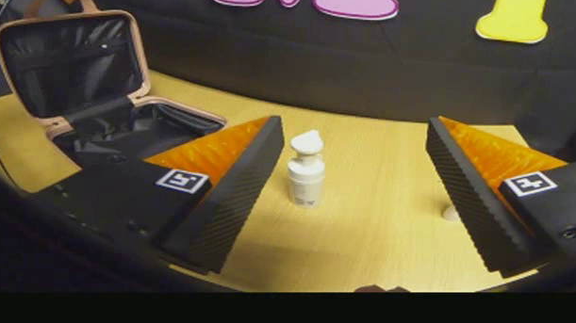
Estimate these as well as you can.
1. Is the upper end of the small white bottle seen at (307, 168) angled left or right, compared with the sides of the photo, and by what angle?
Right by 4 degrees
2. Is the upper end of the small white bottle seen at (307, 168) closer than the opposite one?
Yep
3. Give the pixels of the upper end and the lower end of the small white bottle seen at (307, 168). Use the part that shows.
(310, 129) and (304, 206)
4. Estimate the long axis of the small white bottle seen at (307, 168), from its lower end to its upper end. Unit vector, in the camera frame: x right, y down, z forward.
x=0.03, y=-0.73, z=-0.68
